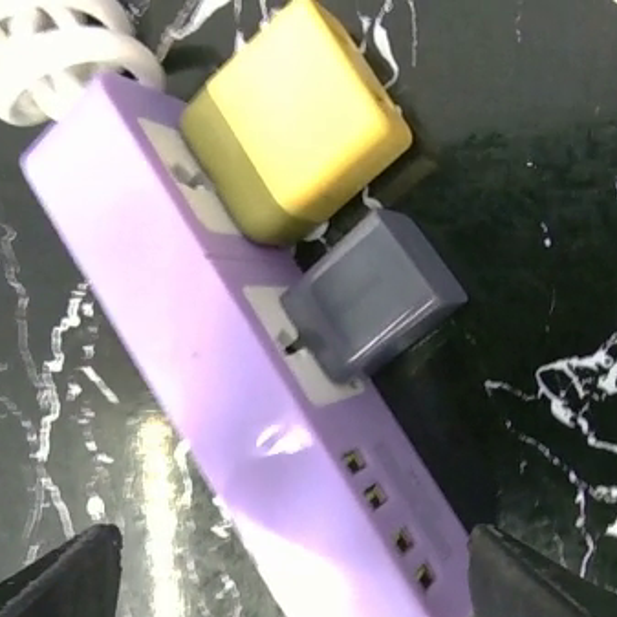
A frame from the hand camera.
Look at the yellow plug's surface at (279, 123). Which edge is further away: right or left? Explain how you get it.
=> Normal (right, down, forward): [-0.33, 0.00, -0.94]
Result: the left edge
